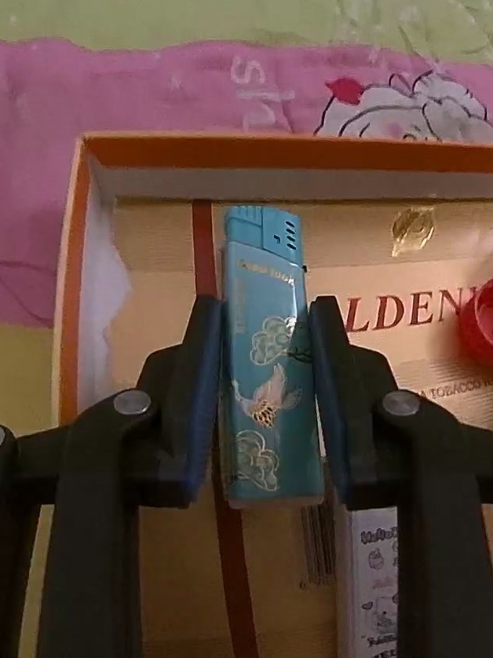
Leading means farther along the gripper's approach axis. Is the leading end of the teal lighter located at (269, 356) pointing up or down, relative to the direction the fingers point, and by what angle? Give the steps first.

Ends: upper (265, 204); lower (274, 506)
Axis, lower to upper (right, down, forward): [-0.01, -0.95, 0.30]
Fingers: [0.03, -0.53, 0.85]
Result: Up by 40°

